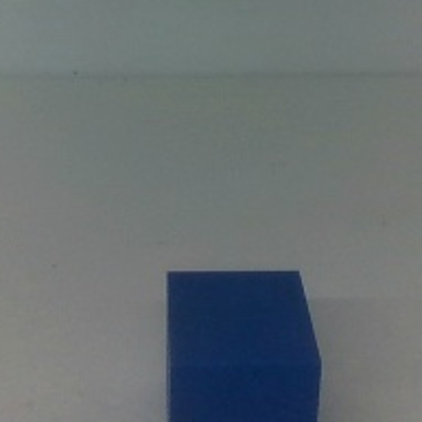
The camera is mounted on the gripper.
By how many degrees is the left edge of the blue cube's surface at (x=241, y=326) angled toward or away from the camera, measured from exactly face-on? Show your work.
Normal (right, down, forward): (0.01, -0.82, -0.57)
Result: Toward by 2 degrees.

